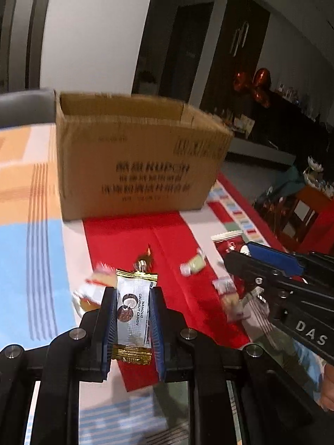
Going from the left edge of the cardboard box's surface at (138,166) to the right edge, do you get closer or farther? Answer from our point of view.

Farther.

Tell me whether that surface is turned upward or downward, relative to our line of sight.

Down.

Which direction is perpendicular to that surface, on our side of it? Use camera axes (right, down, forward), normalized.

(0.38, 0.72, -0.58)

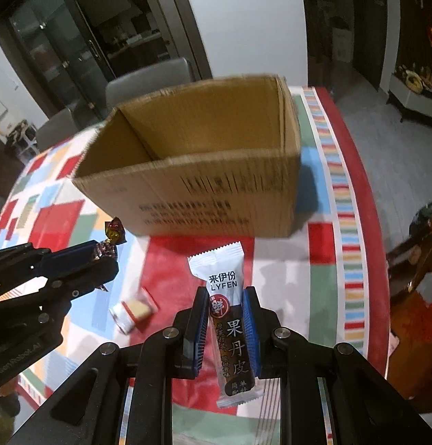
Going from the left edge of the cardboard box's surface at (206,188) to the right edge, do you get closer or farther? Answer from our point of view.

Closer.

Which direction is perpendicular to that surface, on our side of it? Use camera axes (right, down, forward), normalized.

(-0.12, 0.89, -0.44)

